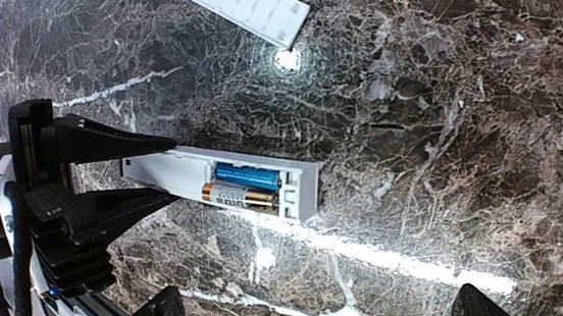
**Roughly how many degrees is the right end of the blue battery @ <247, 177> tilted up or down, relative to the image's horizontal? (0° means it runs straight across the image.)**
down by 11 deg

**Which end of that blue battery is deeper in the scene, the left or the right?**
left

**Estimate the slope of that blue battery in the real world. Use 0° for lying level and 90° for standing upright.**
0 deg

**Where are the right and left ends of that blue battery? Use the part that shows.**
<279, 183> and <214, 170>

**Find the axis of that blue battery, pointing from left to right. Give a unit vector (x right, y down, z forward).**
(0.88, 0.12, -0.46)

